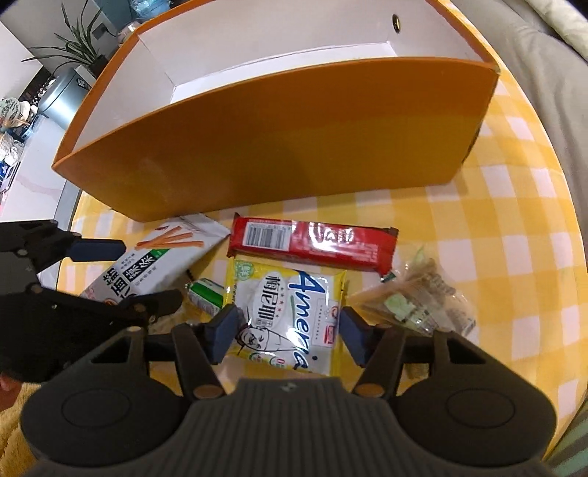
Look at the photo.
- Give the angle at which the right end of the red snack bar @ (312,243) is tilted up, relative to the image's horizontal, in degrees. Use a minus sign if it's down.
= -7
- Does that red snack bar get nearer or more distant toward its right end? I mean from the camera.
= nearer
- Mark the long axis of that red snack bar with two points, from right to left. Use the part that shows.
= (395,254) and (229,233)
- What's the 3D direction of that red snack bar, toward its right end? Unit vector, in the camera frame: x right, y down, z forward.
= x=0.96, y=0.12, z=-0.24
